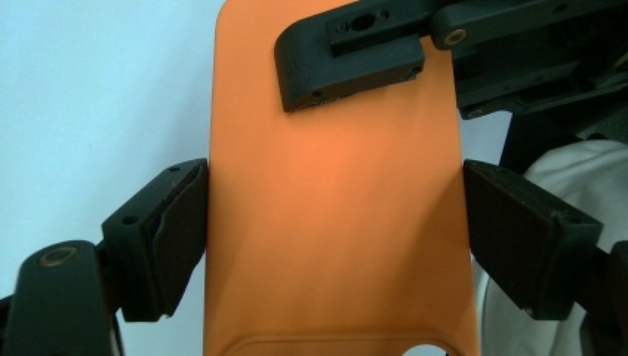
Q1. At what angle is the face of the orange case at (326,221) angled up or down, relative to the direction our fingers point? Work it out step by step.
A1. Normal (right, down, forward): x=0.03, y=-0.17, z=-0.99
Fingers: x=0.00, y=-0.32, z=0.95
Result: up by 28 deg

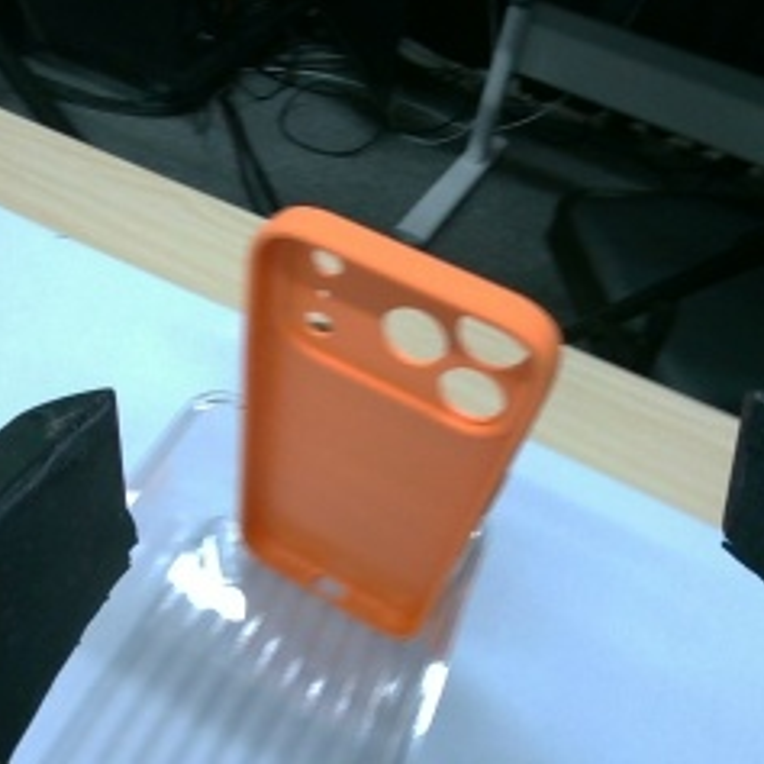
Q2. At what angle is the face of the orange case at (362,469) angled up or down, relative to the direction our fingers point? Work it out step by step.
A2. Normal (right, down, forward): x=-0.42, y=0.60, z=-0.68
Fingers: x=-0.03, y=-0.30, z=0.95
Result: down by 24 deg

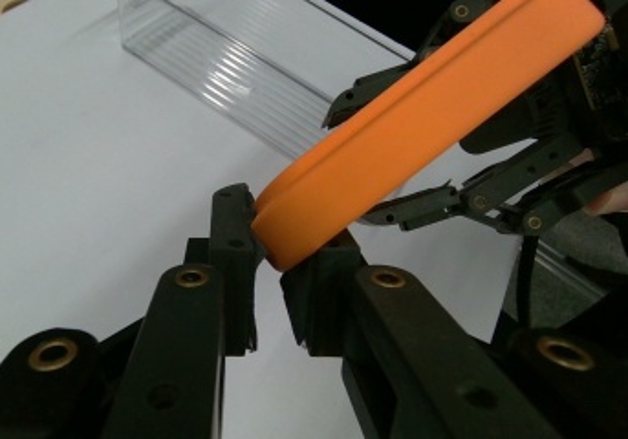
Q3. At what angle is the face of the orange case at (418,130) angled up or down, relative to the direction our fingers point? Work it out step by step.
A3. Normal (right, down, forward): x=0.10, y=0.16, z=-0.98
Fingers: x=-0.17, y=-0.32, z=0.93
Result: up by 9 deg

